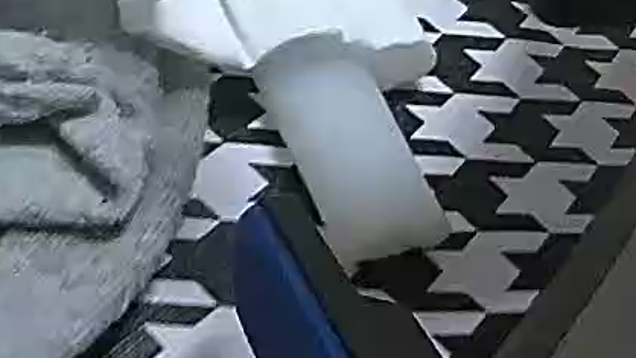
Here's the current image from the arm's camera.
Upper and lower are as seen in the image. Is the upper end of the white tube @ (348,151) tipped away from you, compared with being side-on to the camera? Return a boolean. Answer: true
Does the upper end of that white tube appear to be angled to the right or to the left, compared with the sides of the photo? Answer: to the left
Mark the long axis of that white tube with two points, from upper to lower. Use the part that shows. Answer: (294,37) and (398,265)
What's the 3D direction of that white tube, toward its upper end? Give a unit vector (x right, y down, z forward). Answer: (-0.38, -0.84, 0.38)
